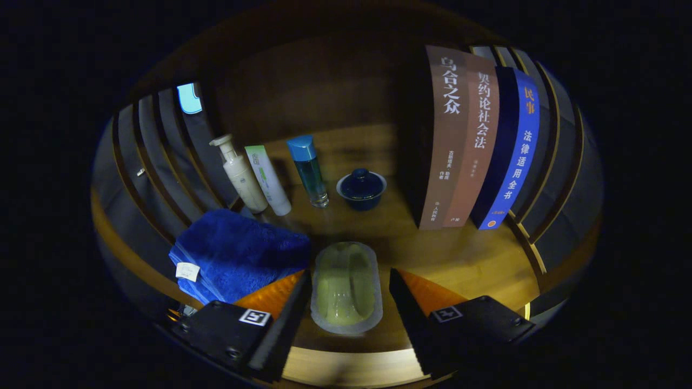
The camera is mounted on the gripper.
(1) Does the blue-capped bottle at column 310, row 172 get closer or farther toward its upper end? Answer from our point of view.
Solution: Closer
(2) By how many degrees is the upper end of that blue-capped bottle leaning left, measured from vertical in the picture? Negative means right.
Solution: 20
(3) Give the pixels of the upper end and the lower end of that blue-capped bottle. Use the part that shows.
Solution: column 297, row 137 and column 323, row 208
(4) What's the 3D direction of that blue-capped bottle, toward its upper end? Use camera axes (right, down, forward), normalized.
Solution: x=-0.15, y=-0.74, z=-0.66
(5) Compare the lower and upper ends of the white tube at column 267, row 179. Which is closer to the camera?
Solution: The upper end
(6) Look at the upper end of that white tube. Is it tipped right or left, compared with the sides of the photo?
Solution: Left
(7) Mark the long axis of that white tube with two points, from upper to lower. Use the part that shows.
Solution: column 252, row 143 and column 286, row 215
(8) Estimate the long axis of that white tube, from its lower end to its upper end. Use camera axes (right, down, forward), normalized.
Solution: x=-0.16, y=-0.81, z=-0.56
